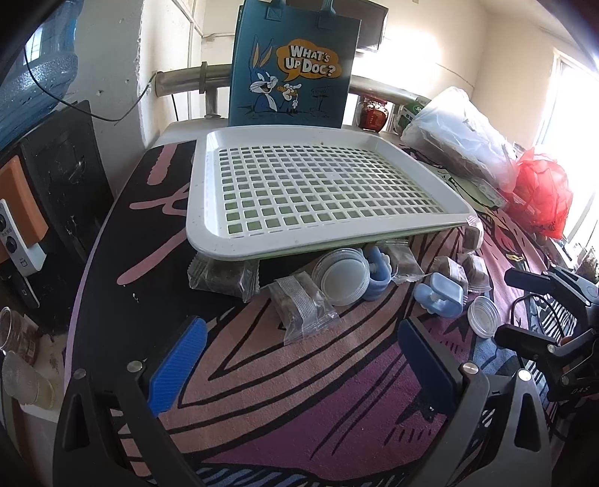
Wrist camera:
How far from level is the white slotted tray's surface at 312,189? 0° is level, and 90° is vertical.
0°
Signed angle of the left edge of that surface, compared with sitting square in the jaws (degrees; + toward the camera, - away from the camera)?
7
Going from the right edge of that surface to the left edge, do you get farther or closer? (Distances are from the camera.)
closer
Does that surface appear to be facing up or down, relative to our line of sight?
up
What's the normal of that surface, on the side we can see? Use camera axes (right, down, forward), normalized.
[0.13, -0.71, -0.69]
